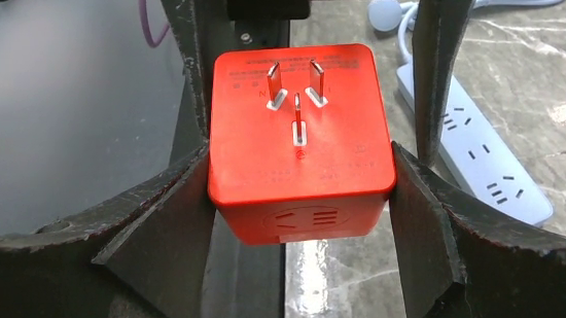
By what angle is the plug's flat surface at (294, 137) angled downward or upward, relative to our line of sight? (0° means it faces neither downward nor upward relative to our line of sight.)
up by 28°
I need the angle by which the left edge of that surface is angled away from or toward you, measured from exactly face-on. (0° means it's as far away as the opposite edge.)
away by 3°
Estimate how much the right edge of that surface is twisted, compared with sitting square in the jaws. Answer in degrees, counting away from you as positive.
0
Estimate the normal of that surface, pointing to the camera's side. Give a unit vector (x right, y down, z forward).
x=-0.08, y=-0.41, z=-0.91
